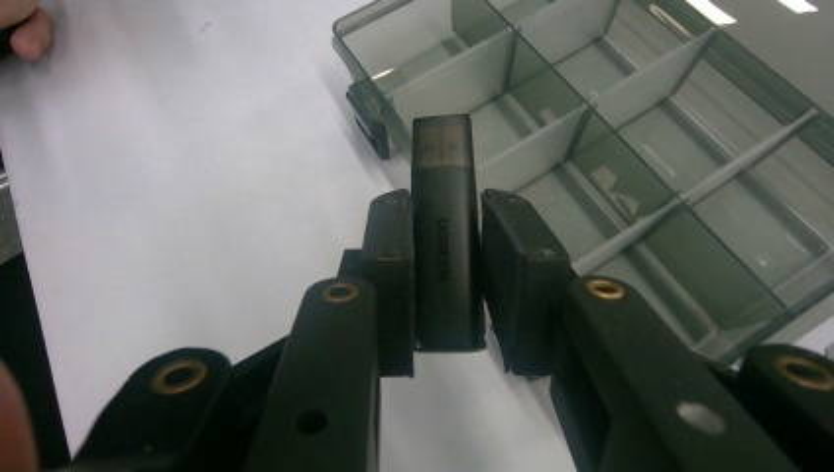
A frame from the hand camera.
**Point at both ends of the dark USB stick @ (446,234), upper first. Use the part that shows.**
(441,117) and (451,350)

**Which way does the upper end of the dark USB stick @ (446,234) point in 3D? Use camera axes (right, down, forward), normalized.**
(-0.02, -0.94, 0.33)

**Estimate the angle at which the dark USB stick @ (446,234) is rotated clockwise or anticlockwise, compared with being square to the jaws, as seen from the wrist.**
Anticlockwise by 2 degrees.

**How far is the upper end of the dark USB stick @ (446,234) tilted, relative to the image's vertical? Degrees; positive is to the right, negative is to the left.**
-3

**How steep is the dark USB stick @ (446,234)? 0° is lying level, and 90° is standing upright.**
1 degree.

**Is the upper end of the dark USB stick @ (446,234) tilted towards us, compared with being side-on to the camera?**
No.

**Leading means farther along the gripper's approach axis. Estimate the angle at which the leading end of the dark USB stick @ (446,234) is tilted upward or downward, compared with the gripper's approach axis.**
Up by 53 degrees.

